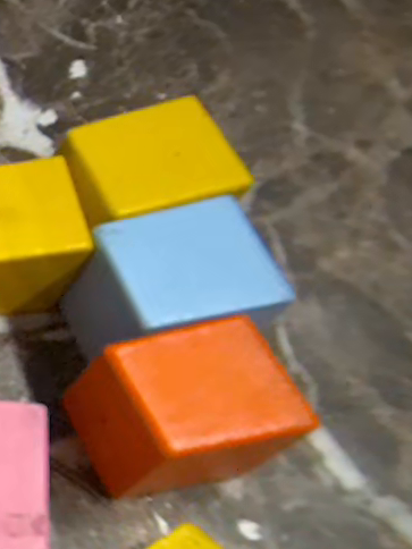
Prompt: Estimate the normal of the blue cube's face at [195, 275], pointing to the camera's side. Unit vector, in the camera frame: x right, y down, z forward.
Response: x=0.37, y=-0.51, z=-0.78

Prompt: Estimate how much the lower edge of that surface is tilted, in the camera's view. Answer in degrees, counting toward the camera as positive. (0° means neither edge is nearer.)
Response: 33

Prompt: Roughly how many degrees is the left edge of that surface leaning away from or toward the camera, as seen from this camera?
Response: toward by 25 deg

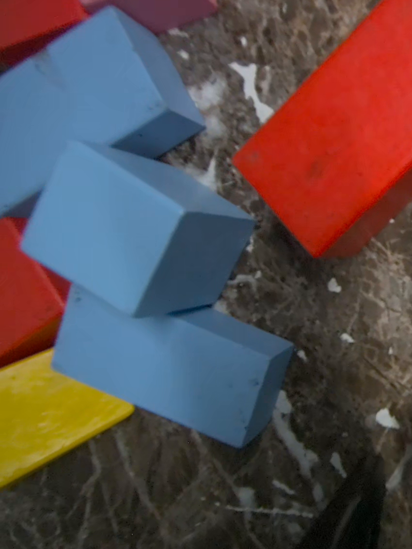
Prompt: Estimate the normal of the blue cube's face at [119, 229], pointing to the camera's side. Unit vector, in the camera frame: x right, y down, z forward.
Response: x=-0.60, y=0.07, z=-0.79

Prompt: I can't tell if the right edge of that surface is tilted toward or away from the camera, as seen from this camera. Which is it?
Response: toward

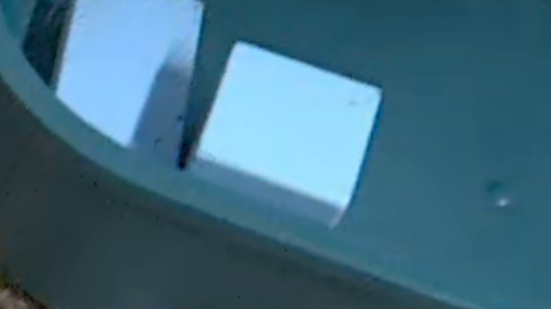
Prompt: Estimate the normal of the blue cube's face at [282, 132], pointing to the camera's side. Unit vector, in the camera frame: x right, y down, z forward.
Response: x=0.32, y=-0.57, z=-0.76

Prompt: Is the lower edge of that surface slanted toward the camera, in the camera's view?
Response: yes

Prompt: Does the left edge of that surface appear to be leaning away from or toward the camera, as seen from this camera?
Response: toward

